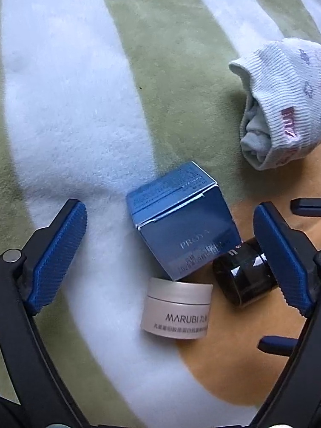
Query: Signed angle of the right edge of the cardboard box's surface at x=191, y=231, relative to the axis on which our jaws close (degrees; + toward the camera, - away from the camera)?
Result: -16
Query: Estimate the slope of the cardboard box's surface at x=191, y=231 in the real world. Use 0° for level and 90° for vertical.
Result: 23°
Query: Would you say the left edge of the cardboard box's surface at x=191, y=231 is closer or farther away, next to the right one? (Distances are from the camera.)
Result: closer
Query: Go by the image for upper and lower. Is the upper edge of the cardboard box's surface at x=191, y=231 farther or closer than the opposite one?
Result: closer
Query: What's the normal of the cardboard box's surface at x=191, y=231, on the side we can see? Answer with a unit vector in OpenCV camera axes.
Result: (0.25, 0.40, -0.88)
